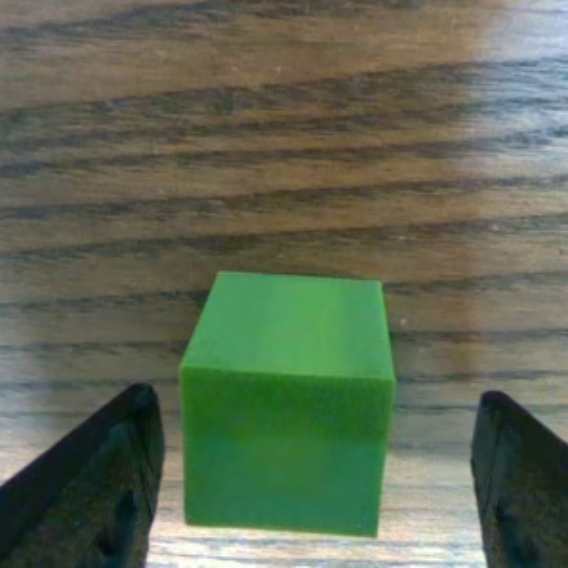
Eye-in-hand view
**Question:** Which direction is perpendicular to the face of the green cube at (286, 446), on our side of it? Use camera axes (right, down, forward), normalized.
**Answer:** x=-0.07, y=0.39, z=-0.92

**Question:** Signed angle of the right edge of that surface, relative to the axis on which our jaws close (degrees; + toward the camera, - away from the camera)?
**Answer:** 1

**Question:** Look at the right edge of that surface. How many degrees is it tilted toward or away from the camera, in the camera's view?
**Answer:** 5 degrees toward

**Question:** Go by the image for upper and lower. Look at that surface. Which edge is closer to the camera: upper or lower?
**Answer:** Upper

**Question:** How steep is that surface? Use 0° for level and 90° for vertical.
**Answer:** 3 degrees

